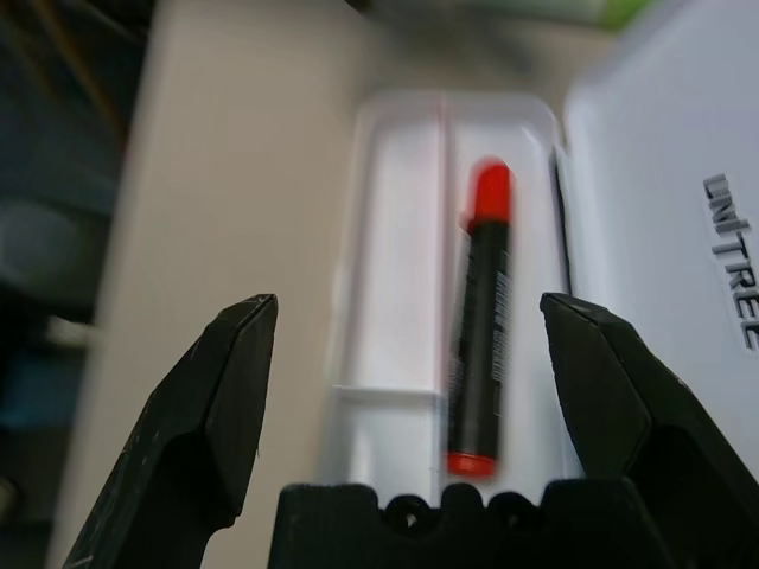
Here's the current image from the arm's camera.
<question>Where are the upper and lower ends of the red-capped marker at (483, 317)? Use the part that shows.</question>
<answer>(495, 161) and (470, 477)</answer>
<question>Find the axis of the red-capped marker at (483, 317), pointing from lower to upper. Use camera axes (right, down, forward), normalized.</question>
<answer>x=0.16, y=-0.89, z=0.42</answer>
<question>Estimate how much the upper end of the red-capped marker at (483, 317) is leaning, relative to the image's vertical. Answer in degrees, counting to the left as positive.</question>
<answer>-4</answer>
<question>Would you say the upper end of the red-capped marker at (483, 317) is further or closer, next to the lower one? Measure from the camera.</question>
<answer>further</answer>
